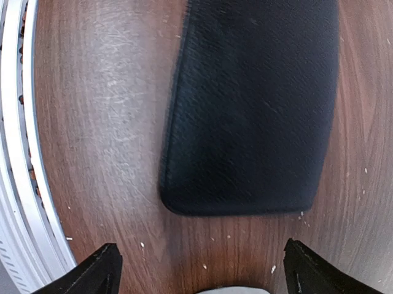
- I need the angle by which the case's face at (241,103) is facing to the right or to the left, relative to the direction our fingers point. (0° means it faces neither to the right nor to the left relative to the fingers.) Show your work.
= Normal (right, down, forward): [0.05, 0.18, -0.98]
Fingers: [0.02, -0.41, 0.91]
Result: to the right by 4°
